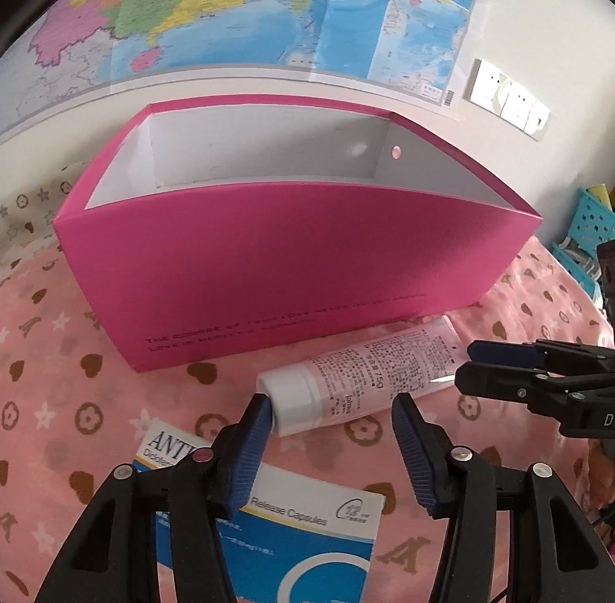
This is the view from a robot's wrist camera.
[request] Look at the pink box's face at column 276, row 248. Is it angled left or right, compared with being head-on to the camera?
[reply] right
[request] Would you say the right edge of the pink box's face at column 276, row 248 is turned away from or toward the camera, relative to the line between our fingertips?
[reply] away
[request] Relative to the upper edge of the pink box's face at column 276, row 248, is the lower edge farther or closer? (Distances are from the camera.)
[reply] farther
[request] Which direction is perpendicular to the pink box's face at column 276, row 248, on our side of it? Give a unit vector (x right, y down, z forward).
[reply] [0.31, 0.74, -0.60]
